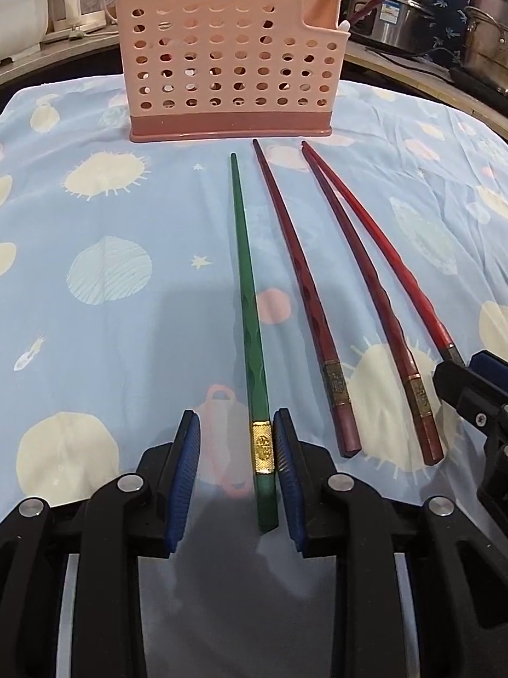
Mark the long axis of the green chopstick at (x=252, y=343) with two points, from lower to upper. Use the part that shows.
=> (x=269, y=533) and (x=232, y=153)
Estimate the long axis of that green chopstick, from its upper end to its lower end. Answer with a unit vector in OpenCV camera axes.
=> [0.08, 0.84, -0.53]
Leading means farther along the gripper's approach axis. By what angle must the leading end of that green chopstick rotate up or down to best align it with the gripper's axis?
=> turn it 41° down
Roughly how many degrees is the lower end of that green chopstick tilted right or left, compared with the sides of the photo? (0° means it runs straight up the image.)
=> 5° right
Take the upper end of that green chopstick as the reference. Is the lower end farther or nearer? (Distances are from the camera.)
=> nearer
